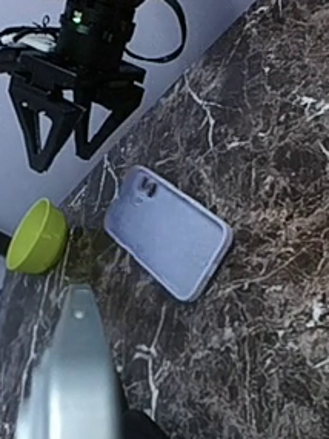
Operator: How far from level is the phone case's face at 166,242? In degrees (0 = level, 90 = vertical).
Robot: 2°
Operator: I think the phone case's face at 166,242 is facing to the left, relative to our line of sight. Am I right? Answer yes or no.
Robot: yes
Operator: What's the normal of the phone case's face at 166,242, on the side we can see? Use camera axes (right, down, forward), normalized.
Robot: [-0.73, -0.47, -0.50]
